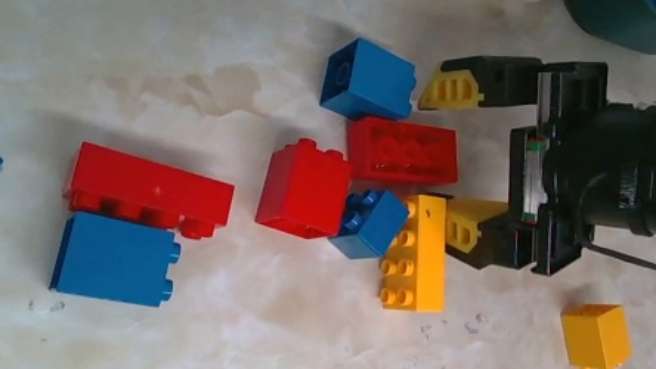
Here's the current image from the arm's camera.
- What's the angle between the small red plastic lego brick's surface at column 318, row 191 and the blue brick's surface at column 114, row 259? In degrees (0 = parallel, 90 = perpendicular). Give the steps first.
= Normal (right, down, forward): x=0.47, y=-0.14, z=-0.87
Other normal: x=0.49, y=-0.15, z=-0.86
Result: 1 degree
